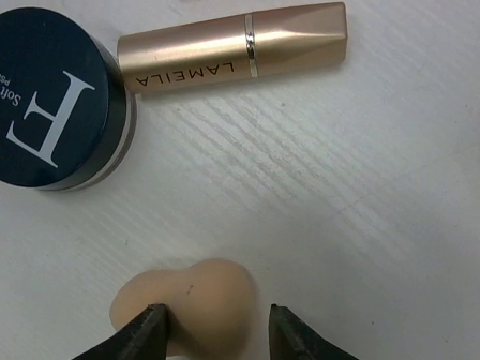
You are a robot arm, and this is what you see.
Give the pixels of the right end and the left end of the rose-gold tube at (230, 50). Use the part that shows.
(347, 33) and (118, 67)

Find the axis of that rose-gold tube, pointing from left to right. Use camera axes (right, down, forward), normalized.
x=0.99, y=-0.09, z=-0.12

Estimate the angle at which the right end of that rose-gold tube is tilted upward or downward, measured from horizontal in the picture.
Upward by 9 degrees.

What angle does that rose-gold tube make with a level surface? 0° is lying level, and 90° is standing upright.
0 degrees.

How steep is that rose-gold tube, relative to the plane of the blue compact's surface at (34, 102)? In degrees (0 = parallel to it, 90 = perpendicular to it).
0 degrees.

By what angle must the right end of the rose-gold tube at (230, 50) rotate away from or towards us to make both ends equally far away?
Turn it away from us by 7 degrees.

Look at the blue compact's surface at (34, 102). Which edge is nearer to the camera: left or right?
The right edge.

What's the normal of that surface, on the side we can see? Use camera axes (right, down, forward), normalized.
x=-0.12, y=-0.05, z=-0.99

